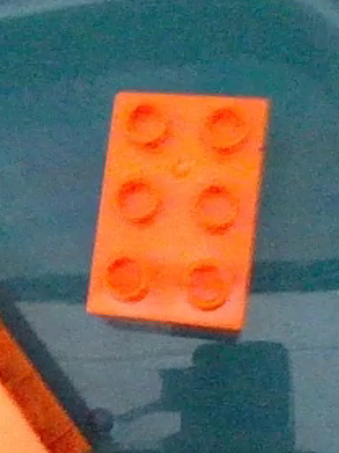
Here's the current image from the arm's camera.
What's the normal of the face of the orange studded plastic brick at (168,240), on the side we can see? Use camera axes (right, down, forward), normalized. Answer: x=-0.08, y=-0.23, z=-0.97
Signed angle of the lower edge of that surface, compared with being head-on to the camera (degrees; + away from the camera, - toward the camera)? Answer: -12
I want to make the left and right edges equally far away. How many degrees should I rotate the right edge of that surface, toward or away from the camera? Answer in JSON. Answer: {"turn": "away", "degrees": 5}
